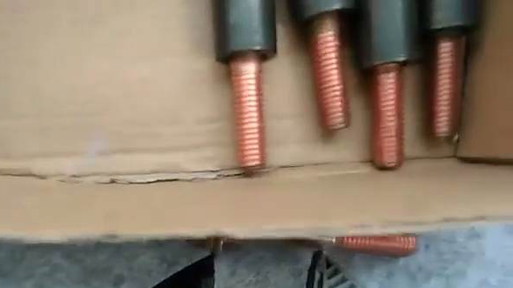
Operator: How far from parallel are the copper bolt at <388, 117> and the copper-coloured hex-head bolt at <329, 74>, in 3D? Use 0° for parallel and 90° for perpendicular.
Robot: 6°
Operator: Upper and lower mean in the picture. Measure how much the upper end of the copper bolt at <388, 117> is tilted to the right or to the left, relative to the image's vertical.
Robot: 1° right
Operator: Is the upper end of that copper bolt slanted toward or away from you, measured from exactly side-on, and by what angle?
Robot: 4° toward
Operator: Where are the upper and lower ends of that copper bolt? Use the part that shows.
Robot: <388, 63> and <387, 169>
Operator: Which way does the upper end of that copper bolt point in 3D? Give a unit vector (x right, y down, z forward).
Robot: (-0.08, -0.99, -0.11)
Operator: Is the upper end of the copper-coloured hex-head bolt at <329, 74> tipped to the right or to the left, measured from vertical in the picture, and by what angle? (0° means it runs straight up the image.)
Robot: 7° left
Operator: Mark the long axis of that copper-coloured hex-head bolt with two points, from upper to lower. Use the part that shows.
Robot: <321, 14> and <336, 129>
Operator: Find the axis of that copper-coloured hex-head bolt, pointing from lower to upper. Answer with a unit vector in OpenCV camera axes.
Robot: (-0.18, -0.98, -0.11)
